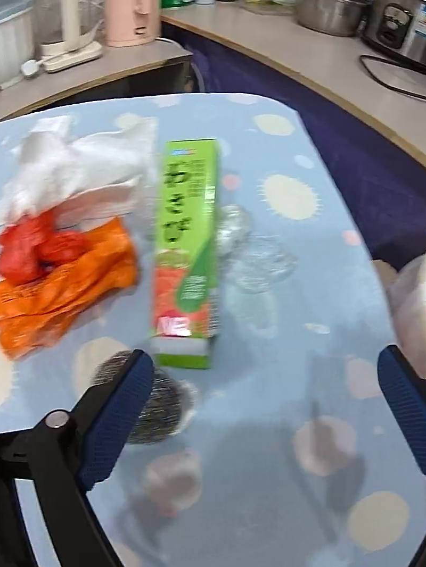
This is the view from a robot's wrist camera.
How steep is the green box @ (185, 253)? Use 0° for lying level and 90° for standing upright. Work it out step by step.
Ends: lower (188, 369); upper (189, 137)
Axis, upper to lower (right, down, forward): x=0.02, y=0.99, z=-0.10
Up: x=0.05, y=-0.49, z=-0.87
Result: 23 degrees

